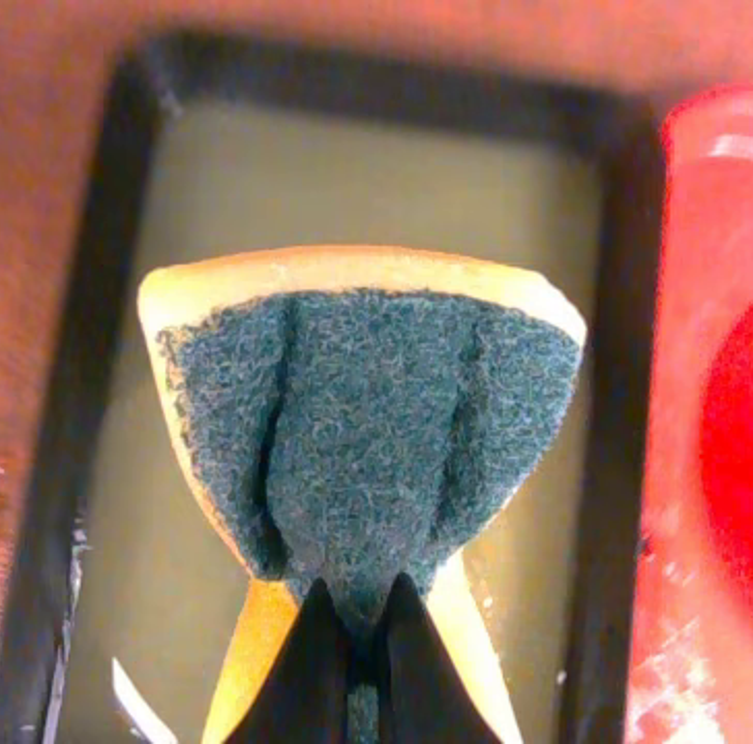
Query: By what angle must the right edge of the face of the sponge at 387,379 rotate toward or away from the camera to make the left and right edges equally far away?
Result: Turn it toward the camera by 8 deg.
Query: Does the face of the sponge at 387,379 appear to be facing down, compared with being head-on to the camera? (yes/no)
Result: Yes.
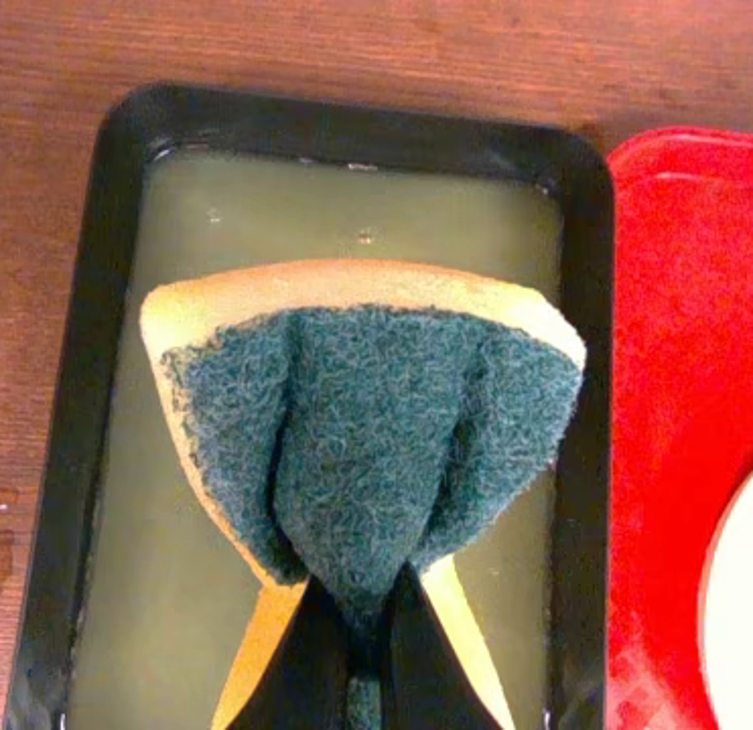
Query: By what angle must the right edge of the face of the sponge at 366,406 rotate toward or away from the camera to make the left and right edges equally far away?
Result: Turn it toward the camera by 5 deg.
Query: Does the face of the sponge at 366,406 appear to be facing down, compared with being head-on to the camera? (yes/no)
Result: Yes.
